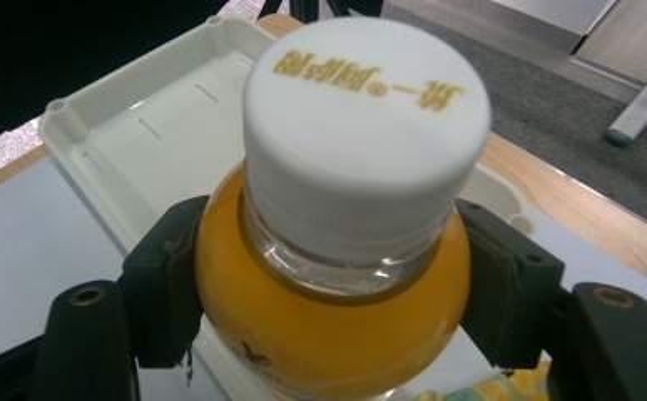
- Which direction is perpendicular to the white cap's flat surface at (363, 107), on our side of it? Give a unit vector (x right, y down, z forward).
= [0.07, -0.48, -0.88]
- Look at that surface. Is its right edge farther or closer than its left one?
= Farther
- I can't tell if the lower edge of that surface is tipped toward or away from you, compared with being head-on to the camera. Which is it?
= Toward
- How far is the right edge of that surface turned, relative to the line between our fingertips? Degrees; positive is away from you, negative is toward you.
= -1
